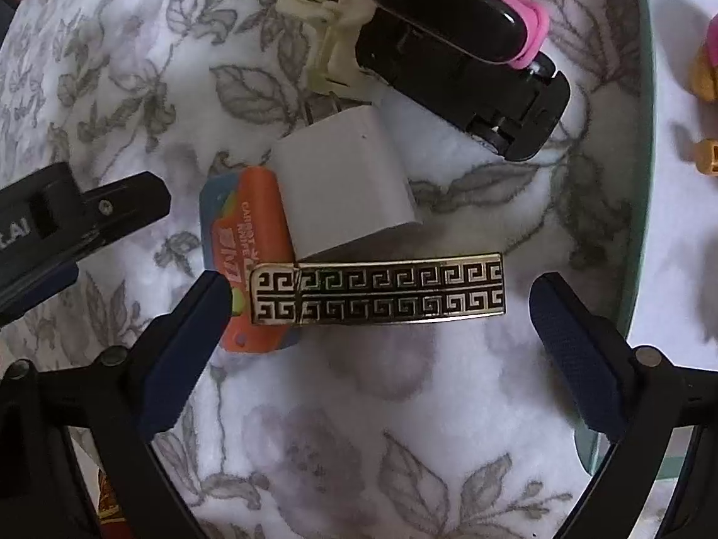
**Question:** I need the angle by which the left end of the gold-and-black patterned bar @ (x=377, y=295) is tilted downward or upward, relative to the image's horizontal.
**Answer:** down by 2 degrees

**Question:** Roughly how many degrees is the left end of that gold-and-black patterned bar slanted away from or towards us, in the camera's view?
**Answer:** 0 degrees

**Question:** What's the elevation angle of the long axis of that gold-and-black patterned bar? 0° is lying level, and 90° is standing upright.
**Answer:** 18 degrees

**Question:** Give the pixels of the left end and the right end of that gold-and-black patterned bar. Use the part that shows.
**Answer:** (x=247, y=294) and (x=506, y=285)

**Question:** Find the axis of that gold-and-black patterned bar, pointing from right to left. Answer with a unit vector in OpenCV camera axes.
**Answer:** (-1.00, 0.03, 0.04)

